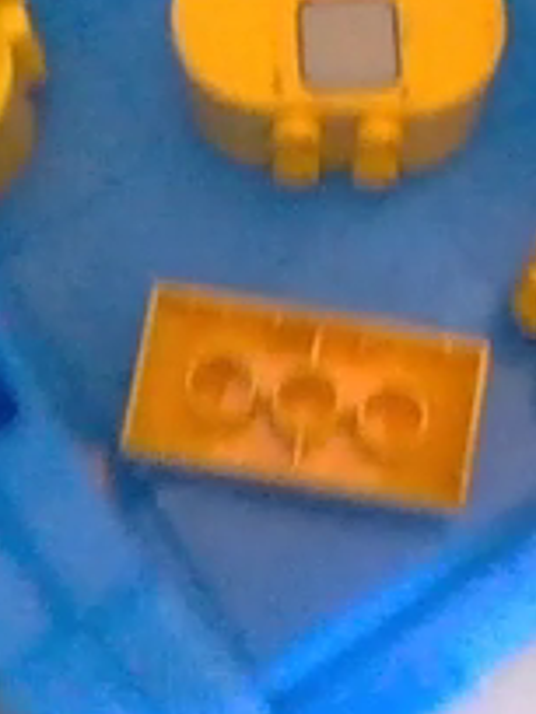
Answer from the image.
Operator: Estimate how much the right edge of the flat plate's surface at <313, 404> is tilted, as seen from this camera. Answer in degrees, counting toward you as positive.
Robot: 0
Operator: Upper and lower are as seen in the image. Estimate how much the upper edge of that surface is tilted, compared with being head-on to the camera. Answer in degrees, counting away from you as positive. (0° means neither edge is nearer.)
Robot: 5
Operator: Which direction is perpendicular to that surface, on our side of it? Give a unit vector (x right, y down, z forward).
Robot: [-0.03, -0.12, -0.99]
